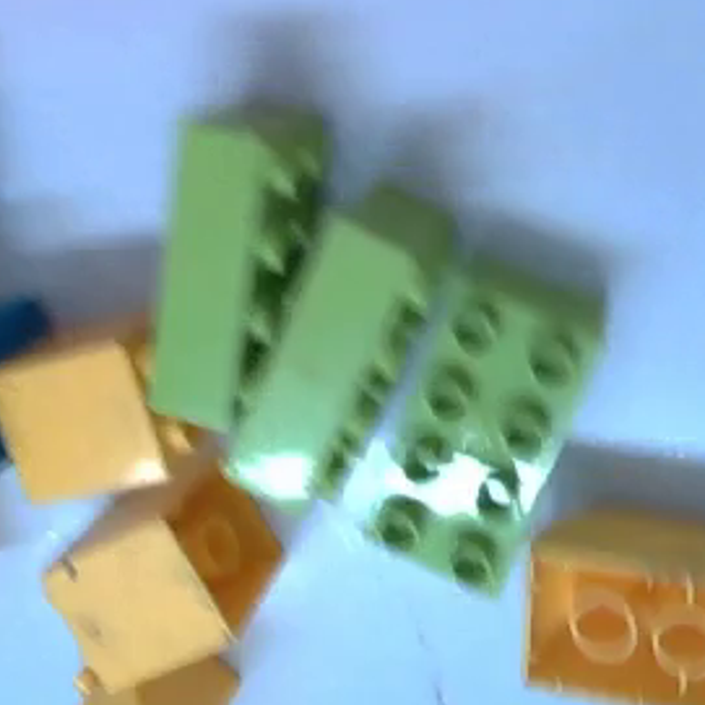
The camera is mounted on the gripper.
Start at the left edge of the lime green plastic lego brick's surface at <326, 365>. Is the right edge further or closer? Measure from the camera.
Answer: closer
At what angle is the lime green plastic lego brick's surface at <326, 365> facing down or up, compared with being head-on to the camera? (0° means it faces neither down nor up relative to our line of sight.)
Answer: 24 degrees down
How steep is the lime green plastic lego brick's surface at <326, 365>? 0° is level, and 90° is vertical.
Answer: 2 degrees
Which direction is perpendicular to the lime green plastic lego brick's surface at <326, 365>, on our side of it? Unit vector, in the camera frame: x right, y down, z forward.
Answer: (-0.26, 0.39, -0.89)
